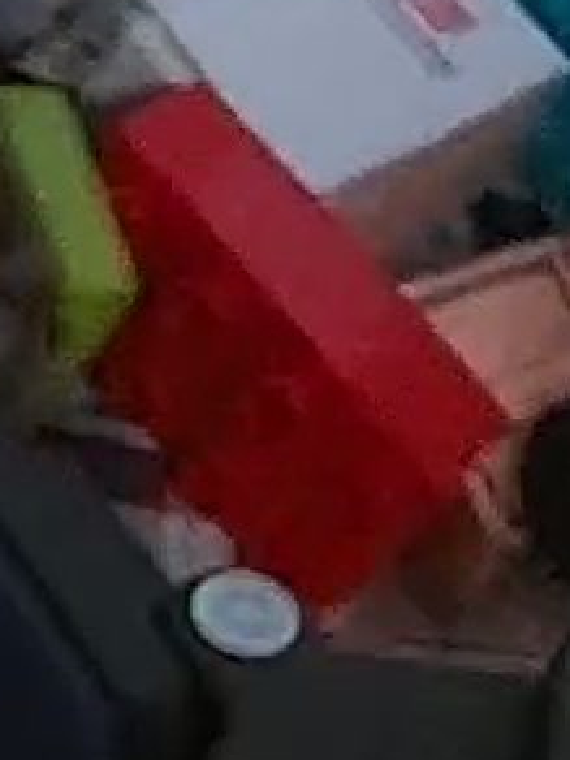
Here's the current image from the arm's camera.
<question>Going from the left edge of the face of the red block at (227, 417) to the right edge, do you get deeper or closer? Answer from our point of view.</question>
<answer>Closer</answer>
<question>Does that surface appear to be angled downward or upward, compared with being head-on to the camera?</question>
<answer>Downward</answer>
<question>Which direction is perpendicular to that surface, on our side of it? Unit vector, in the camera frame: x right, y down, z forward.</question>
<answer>x=-0.52, y=0.41, z=-0.75</answer>
